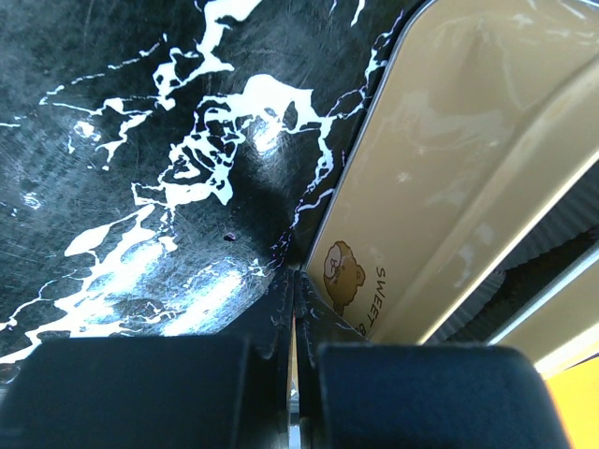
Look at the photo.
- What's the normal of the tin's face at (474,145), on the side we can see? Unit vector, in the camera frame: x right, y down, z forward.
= (-0.84, 0.00, -0.55)
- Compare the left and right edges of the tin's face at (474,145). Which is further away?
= The left edge
